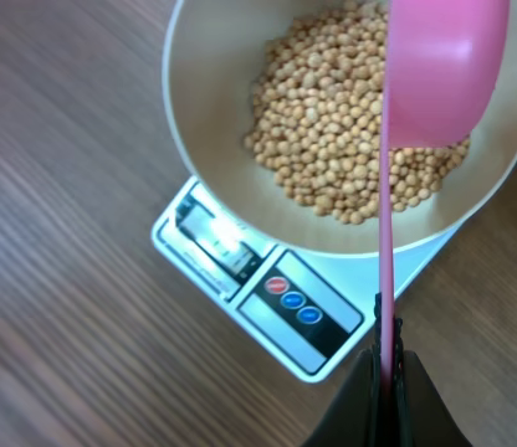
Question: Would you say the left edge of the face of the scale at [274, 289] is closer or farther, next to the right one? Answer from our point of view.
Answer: Farther.

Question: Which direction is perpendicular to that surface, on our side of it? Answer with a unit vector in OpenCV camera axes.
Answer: [-0.39, 0.06, -0.92]

